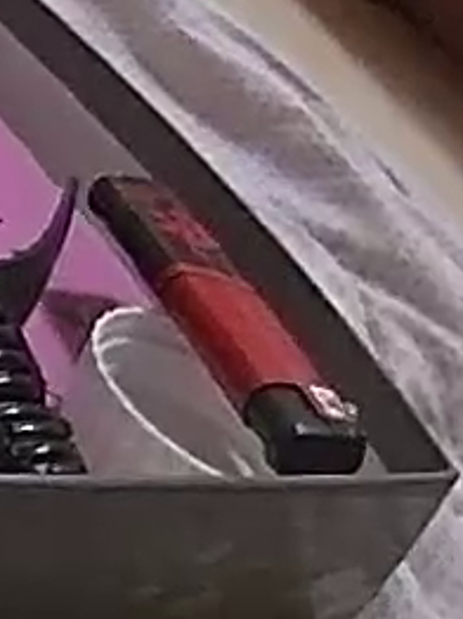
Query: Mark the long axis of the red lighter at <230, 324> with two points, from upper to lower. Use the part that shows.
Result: <104, 171> and <346, 486>
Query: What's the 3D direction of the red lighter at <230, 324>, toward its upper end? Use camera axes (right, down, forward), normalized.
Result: [-0.51, -0.58, 0.63]
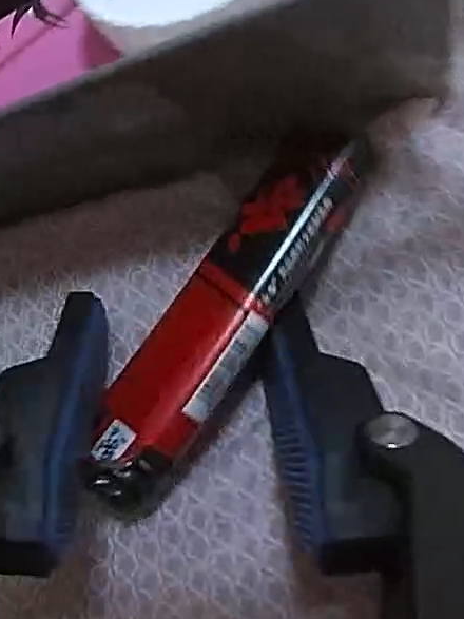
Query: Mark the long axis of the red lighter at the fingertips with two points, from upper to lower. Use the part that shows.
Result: <347, 128> and <93, 492>
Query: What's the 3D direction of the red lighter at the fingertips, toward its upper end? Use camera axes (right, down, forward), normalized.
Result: [0.56, -0.82, 0.15]
